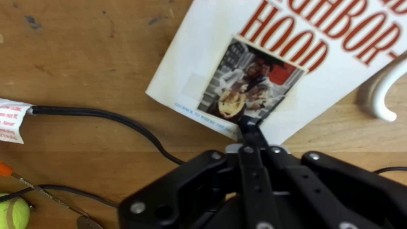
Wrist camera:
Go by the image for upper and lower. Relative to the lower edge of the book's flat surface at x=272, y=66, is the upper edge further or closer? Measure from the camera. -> Closer
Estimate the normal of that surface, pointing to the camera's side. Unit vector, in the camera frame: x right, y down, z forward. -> [-0.09, 0.55, -0.83]
